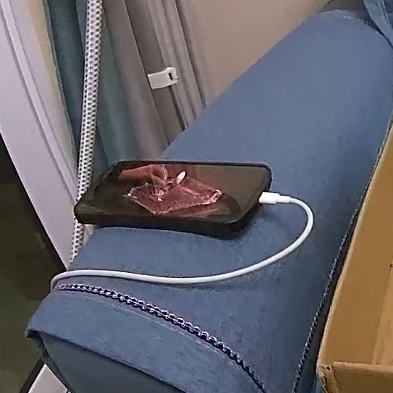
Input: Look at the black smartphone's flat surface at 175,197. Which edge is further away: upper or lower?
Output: Upper
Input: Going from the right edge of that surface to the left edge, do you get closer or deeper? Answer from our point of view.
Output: Deeper
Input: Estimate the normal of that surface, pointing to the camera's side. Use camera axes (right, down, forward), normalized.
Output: [-0.23, -0.81, -0.54]
